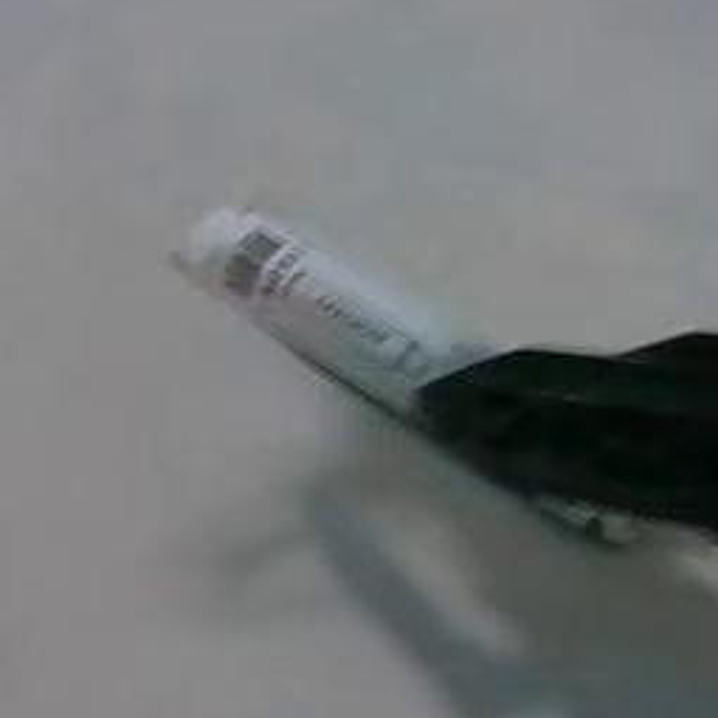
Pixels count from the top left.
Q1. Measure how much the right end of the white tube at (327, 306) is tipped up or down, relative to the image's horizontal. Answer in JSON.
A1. {"direction": "down", "degrees": 32}

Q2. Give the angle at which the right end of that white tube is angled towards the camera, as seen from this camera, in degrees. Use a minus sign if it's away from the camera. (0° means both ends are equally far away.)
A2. 22

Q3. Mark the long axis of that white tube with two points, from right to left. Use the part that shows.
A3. (462, 390) and (192, 222)

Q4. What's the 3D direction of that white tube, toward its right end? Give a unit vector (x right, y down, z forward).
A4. x=0.80, y=0.51, z=-0.32

